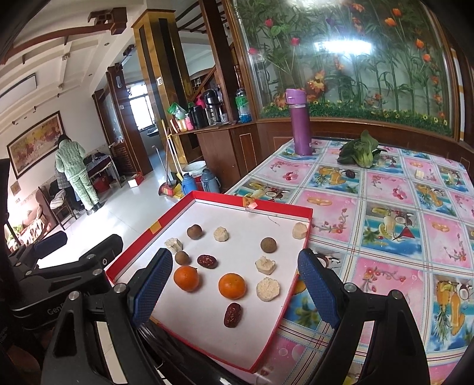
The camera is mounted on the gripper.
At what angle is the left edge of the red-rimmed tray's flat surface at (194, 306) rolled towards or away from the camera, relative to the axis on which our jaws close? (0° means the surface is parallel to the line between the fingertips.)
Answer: Away by 9°
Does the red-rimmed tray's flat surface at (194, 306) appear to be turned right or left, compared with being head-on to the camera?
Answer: Left
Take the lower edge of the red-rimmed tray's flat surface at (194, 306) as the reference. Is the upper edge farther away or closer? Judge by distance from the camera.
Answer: Farther away
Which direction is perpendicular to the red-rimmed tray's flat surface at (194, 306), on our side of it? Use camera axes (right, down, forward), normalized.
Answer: x=-0.15, y=-0.86, z=-0.49
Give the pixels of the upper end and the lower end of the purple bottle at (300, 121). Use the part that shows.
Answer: (295, 88) and (303, 155)
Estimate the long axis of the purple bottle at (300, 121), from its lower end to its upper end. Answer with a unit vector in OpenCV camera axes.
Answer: x=-0.20, y=-0.85, z=-0.49
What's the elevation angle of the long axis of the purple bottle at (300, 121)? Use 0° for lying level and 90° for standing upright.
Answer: 86°
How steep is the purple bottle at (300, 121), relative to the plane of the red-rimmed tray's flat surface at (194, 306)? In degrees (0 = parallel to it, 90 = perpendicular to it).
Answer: 87°
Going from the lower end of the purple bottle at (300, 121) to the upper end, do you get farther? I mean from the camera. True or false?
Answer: False
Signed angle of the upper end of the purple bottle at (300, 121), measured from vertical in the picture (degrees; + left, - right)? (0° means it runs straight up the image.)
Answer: 6
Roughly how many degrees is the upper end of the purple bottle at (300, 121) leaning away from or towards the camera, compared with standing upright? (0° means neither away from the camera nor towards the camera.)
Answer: Towards by 1°
